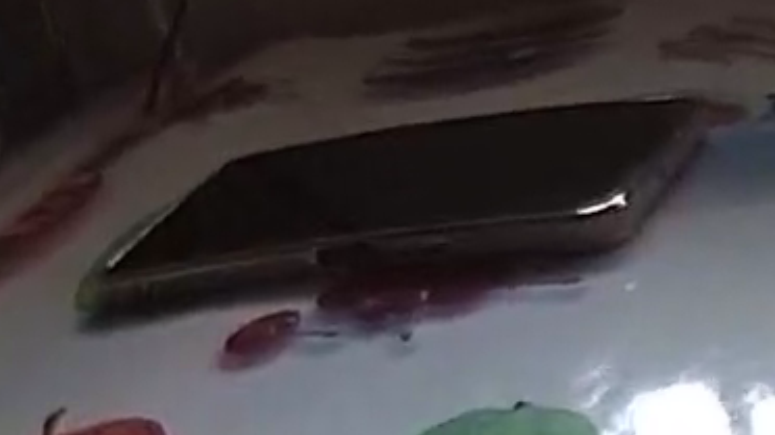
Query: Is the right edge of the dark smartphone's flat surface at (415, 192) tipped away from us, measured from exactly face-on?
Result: No
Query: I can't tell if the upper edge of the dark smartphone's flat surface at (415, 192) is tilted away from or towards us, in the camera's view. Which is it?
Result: Away
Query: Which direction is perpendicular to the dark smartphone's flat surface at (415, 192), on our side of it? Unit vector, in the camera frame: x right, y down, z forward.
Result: [-0.31, -0.87, -0.38]
